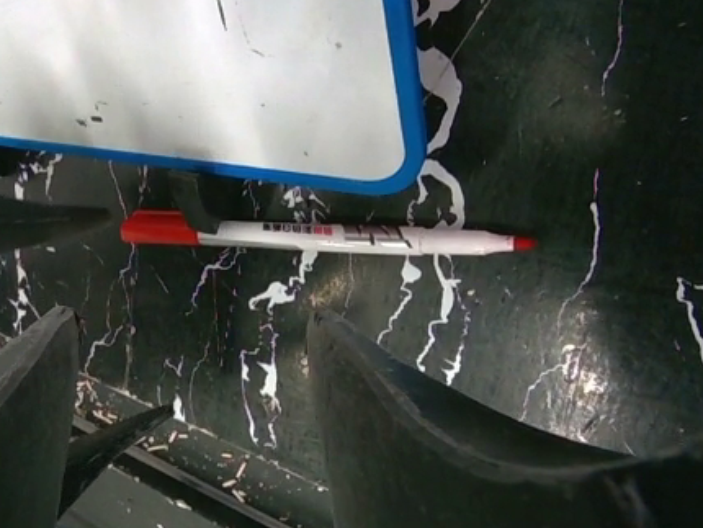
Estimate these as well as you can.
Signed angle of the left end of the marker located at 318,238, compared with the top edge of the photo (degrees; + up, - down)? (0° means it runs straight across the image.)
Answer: 2
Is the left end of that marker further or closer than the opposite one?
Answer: Further
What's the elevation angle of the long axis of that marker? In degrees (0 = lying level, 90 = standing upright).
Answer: 3 degrees
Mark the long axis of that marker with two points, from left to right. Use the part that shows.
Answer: 121,230 and 535,246
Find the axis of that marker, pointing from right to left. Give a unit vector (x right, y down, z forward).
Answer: [-0.94, -0.05, 0.33]
